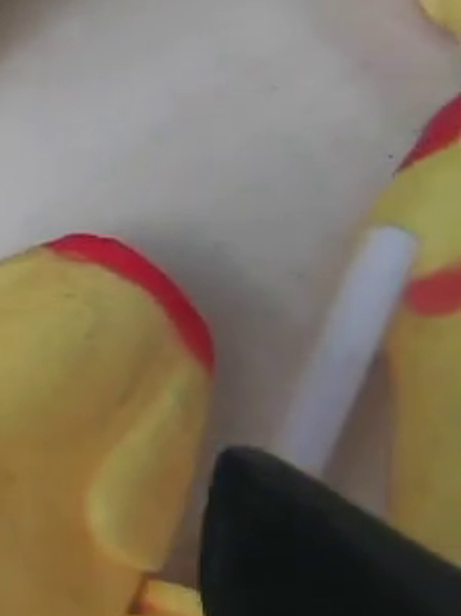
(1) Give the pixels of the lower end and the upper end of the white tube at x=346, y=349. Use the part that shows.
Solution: x=295, y=467 and x=398, y=228
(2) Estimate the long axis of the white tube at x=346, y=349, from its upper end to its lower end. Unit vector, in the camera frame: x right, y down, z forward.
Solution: (-0.38, 0.91, -0.17)
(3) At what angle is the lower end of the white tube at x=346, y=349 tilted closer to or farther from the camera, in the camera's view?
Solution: closer to the camera by 10°
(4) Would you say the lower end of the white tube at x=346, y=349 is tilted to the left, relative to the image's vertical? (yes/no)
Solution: yes
